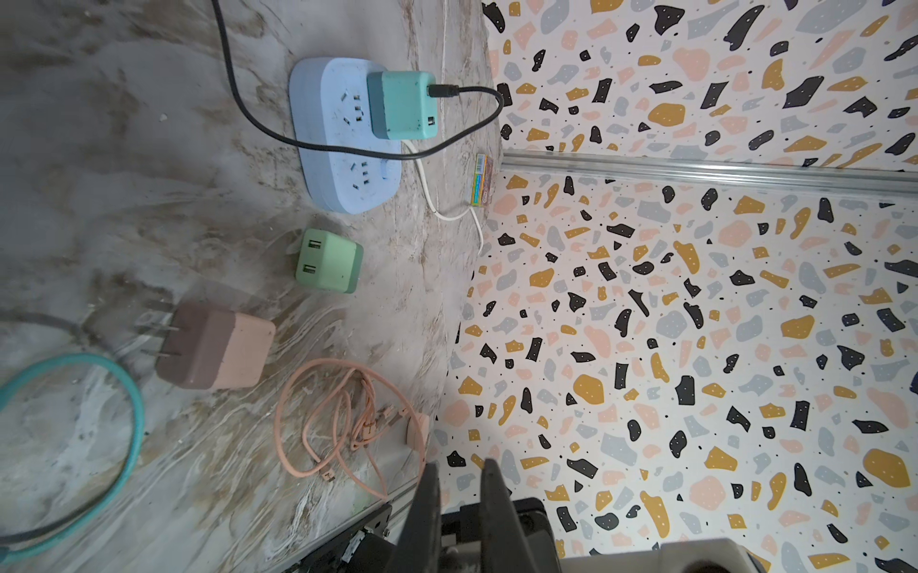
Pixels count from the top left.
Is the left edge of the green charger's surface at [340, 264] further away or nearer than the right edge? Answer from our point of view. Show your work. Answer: Normal (right, down, forward): (0.90, 0.18, -0.39)
Result: nearer
